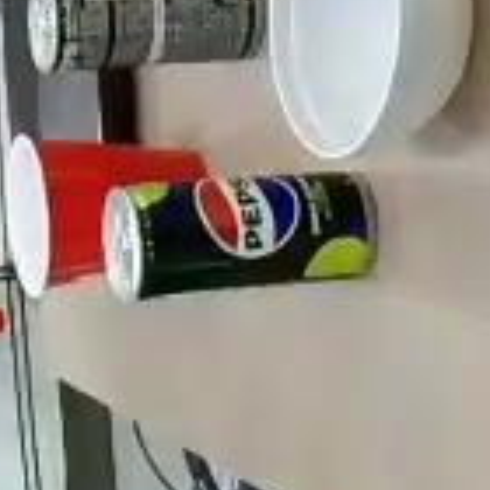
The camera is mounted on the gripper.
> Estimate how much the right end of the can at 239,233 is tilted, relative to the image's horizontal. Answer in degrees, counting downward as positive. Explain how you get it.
Ends: right 374,219; left 104,250
Result: -6
